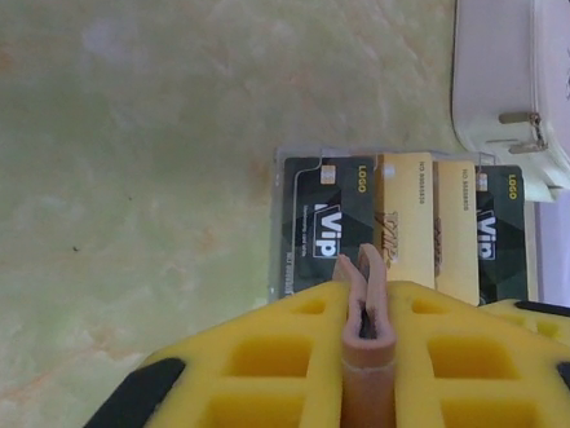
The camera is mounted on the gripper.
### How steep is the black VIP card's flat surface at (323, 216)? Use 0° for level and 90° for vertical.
65 degrees

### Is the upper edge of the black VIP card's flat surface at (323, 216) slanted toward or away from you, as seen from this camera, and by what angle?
1 degree away

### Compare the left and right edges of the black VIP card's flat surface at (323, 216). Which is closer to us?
right

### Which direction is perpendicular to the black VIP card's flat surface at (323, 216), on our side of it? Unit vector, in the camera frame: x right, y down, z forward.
x=-0.31, y=-0.03, z=-0.95

